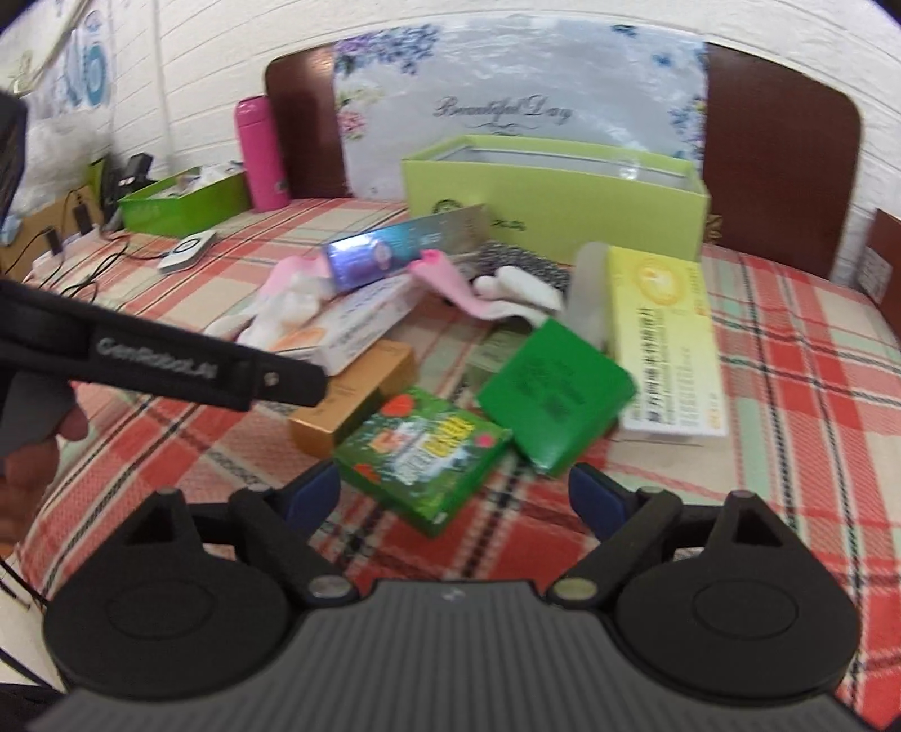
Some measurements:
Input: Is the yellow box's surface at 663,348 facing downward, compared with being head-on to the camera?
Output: No
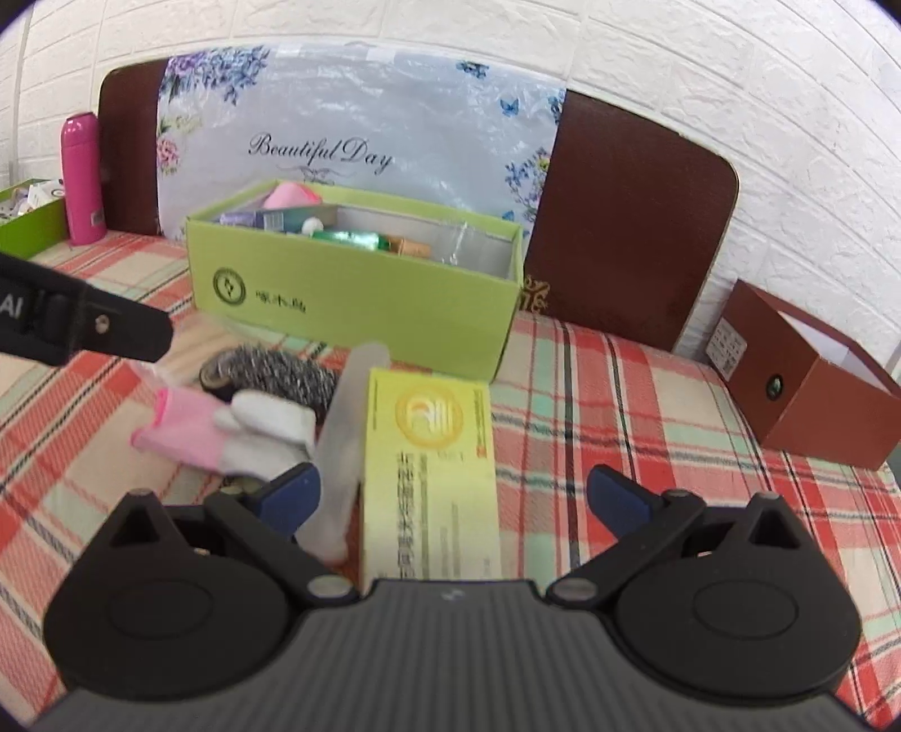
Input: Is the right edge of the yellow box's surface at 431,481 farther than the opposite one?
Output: Yes
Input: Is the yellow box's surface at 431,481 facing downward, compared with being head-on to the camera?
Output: No
